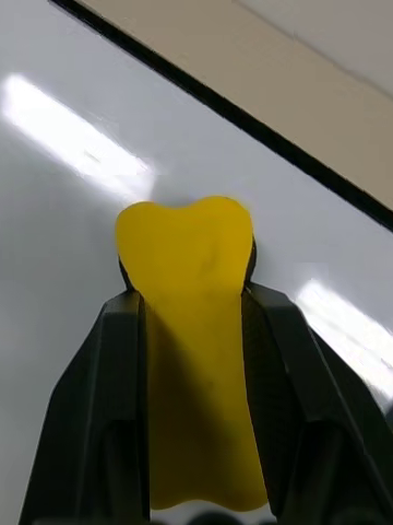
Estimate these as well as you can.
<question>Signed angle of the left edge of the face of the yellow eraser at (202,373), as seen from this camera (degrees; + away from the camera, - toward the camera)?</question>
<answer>-2</answer>
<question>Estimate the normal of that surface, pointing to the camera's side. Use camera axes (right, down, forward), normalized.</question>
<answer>x=0.03, y=-0.05, z=-1.00</answer>
